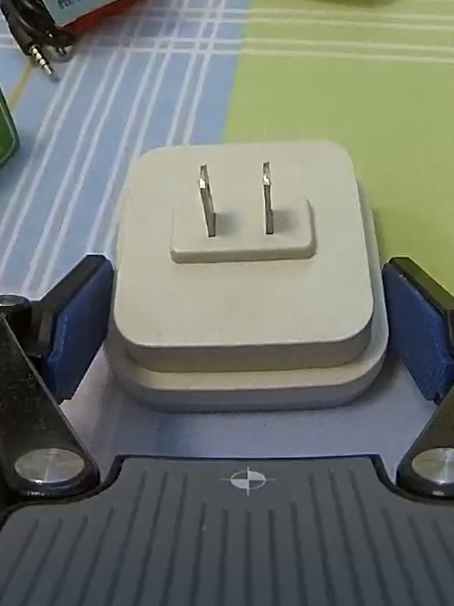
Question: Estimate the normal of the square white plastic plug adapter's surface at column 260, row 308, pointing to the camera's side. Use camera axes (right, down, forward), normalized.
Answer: [-0.09, -0.42, -0.90]

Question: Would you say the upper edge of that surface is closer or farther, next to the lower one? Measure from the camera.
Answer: Farther

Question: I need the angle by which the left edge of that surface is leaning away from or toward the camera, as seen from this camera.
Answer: 3 degrees away

